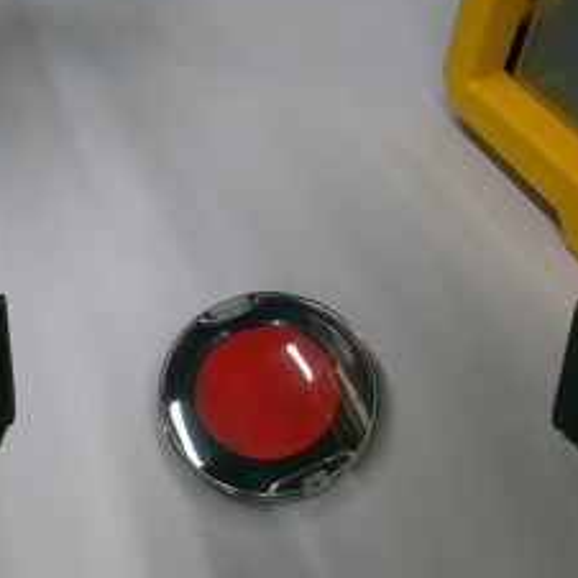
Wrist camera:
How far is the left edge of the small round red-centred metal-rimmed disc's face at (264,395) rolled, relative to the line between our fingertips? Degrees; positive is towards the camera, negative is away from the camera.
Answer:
-5
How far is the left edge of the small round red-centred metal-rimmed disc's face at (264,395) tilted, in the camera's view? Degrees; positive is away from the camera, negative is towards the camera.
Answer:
2
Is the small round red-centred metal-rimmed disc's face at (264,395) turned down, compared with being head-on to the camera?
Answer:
Nope.
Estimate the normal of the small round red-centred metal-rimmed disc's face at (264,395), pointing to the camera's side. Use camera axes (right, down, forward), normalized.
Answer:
(0.01, -0.55, -0.83)
